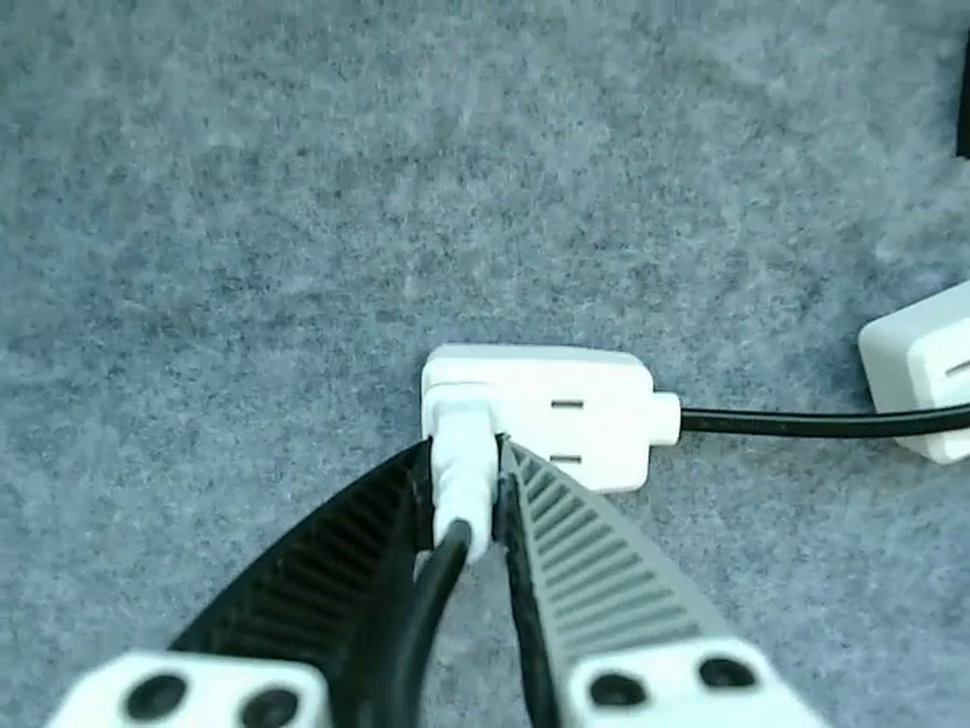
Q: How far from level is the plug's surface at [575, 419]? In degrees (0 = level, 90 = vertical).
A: 5 degrees
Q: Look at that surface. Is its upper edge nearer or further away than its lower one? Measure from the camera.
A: nearer
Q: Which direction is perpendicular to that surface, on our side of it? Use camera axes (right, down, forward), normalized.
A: x=0.01, y=0.14, z=-0.99
